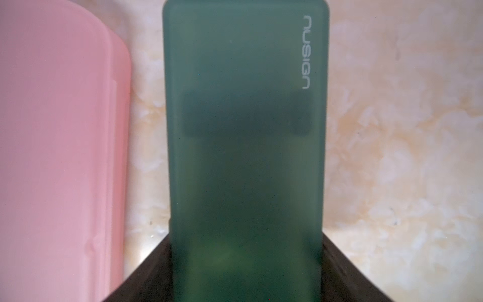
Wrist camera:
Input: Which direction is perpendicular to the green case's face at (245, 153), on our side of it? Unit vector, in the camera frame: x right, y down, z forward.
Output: x=-0.01, y=0.09, z=-1.00
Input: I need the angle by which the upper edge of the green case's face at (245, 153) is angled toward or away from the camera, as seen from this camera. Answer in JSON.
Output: {"direction": "toward", "degrees": 6}
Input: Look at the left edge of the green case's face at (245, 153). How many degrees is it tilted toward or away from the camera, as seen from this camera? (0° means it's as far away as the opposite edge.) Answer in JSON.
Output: {"direction": "toward", "degrees": 1}
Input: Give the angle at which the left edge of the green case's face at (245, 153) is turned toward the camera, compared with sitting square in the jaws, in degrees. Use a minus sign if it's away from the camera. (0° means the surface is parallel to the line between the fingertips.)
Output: 0
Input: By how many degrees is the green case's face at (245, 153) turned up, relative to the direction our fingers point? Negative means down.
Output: 22
